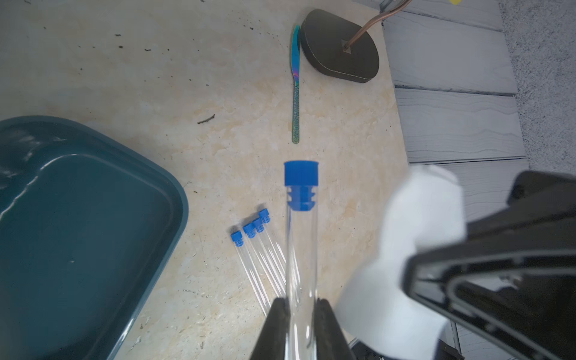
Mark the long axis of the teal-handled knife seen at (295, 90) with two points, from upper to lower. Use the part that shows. (295, 25) and (296, 143)
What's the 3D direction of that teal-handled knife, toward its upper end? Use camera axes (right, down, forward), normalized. x=-0.01, y=-0.99, z=0.12
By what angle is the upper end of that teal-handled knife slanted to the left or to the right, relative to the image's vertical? 1 degree to the left
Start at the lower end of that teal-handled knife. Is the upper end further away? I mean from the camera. yes
